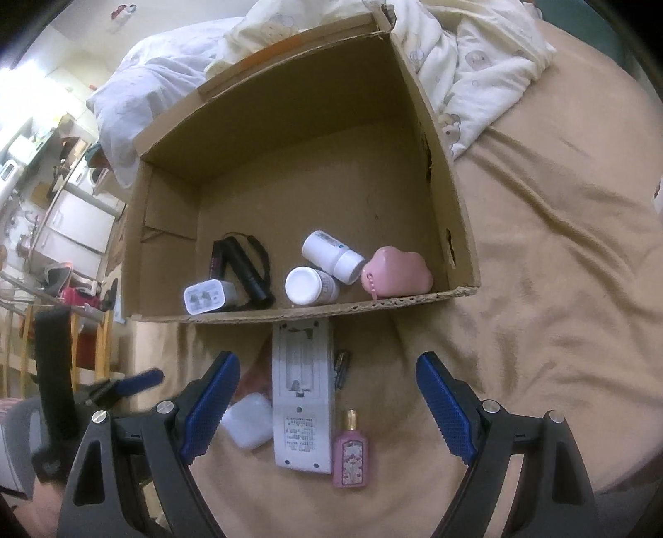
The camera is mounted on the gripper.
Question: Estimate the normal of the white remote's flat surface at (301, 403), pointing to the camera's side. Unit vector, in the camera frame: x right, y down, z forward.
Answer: (-0.29, -0.34, -0.90)

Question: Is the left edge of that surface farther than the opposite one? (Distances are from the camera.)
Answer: Yep

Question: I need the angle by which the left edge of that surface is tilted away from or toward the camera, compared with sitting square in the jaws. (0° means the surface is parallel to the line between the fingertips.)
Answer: Away from the camera by 17 degrees

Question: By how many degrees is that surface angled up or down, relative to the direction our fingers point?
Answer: Up by 31 degrees

